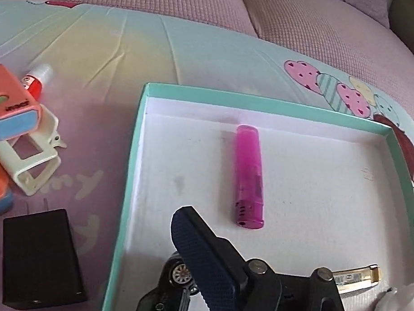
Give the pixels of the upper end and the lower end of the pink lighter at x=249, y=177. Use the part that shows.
x=244, y=124 and x=249, y=229

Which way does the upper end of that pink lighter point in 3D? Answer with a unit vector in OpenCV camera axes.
(0.01, -0.79, 0.62)

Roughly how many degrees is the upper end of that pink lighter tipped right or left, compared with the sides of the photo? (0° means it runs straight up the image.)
3° left

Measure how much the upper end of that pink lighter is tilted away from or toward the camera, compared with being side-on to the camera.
35° away from the camera

